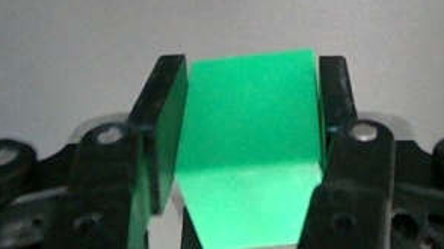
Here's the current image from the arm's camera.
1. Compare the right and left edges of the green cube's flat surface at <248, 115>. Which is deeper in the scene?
The left edge
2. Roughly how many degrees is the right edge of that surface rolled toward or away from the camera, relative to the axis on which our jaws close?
5° toward the camera
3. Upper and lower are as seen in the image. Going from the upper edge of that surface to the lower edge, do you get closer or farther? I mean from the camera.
Closer
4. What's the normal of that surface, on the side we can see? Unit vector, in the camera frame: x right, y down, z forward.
(-0.19, -0.57, -0.80)
